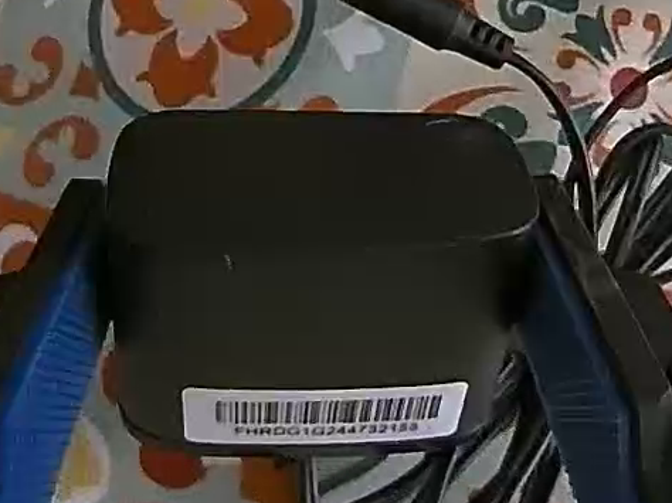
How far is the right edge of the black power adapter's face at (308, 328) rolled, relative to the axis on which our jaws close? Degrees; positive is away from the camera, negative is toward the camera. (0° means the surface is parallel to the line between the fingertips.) 0
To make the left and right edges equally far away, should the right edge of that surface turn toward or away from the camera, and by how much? 0°.
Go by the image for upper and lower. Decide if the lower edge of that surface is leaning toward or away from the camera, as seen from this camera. Away.
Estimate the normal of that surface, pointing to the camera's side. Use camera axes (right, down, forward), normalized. (0.03, 0.47, -0.88)
